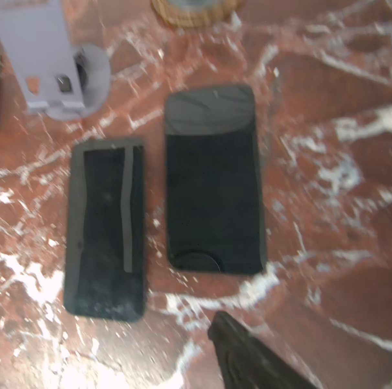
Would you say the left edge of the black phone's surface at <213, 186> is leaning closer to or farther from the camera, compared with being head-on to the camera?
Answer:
Closer
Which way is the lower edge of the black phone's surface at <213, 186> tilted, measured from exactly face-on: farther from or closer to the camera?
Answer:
Closer
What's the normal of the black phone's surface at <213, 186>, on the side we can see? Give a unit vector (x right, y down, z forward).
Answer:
x=0.12, y=-0.18, z=-0.98
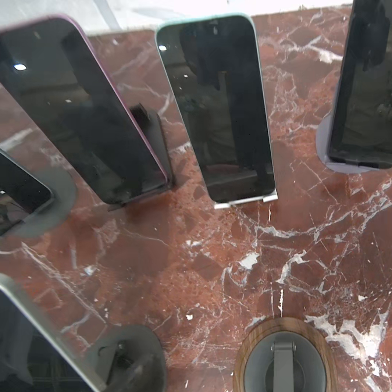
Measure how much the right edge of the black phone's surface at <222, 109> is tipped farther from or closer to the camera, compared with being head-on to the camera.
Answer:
5° closer
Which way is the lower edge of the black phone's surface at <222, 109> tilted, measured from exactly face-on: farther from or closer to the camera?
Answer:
Farther
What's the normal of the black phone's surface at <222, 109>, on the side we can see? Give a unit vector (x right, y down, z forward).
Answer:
x=-0.15, y=0.59, z=-0.79
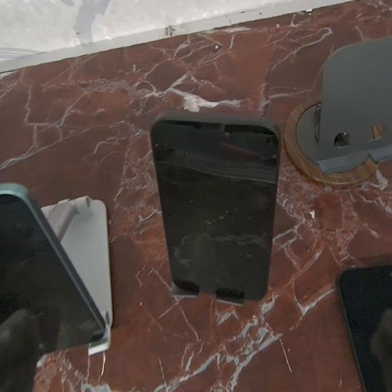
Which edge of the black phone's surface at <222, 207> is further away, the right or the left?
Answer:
Left
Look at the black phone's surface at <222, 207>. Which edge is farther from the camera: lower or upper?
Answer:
Lower
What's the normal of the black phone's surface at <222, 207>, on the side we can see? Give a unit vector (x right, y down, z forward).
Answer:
x=-0.18, y=0.69, z=-0.70
